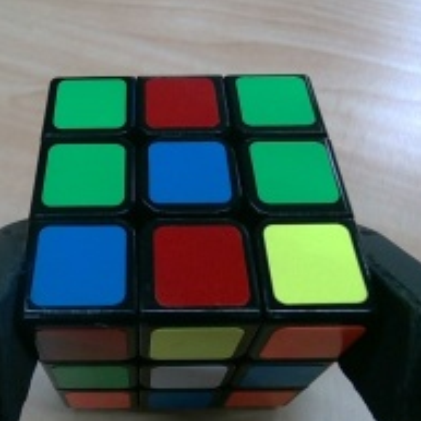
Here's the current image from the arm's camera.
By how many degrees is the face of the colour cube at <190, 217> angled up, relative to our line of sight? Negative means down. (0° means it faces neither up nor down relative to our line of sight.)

32

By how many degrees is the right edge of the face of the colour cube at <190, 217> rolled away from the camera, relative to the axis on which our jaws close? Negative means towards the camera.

-1

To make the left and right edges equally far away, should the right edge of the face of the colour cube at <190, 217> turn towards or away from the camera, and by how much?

Turn it towards the camera by 5 deg.

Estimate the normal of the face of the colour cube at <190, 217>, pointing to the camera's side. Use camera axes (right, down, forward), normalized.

(0.11, -0.54, -0.83)

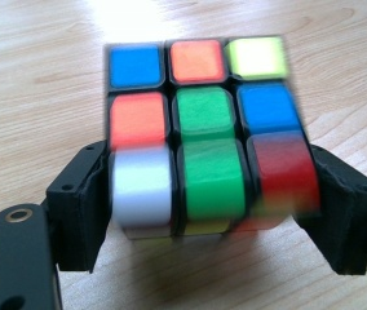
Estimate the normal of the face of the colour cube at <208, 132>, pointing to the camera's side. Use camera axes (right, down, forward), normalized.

(0.03, -0.38, -0.93)

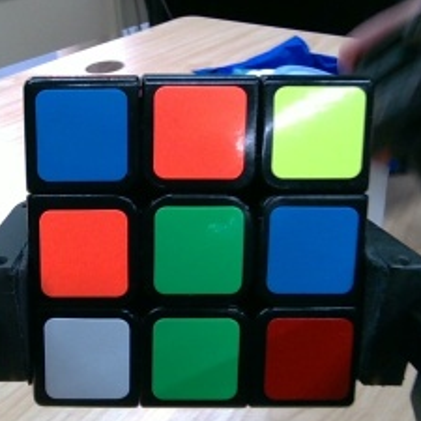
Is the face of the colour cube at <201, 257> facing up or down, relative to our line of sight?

Down.

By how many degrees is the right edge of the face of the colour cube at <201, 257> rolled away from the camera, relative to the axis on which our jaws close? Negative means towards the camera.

-3

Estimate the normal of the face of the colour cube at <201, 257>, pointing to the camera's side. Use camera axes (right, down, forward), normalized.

(0.13, 0.09, -0.99)

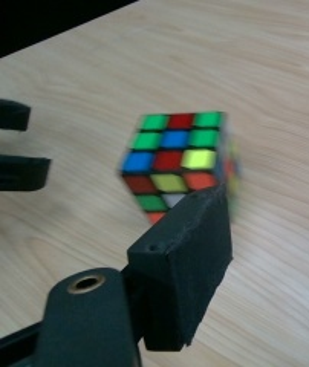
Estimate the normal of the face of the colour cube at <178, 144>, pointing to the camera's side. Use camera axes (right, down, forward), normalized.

(-0.36, -0.64, -0.68)

